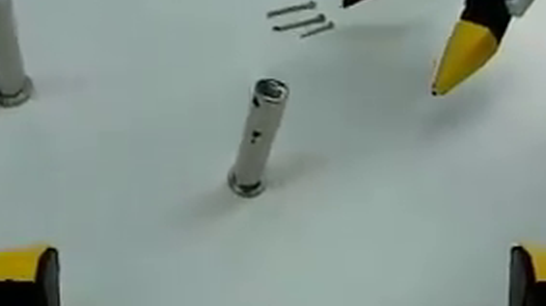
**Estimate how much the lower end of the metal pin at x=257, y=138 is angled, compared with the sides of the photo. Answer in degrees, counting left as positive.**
17

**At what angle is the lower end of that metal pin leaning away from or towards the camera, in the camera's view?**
away by 47 deg

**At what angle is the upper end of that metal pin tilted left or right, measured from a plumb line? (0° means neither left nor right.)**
right by 1 deg

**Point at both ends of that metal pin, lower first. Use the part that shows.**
x=240, y=196 and x=275, y=79

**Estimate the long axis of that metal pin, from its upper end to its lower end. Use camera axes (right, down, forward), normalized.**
(-0.22, 0.64, 0.74)

